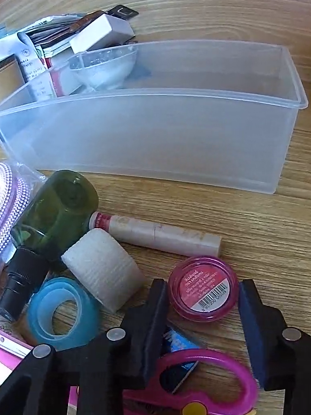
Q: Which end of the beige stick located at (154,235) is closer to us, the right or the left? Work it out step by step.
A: Ends: right (220,250); left (89,220)
Axis, left to right (right, down, forward): (0.91, 0.18, -0.36)
Result: right
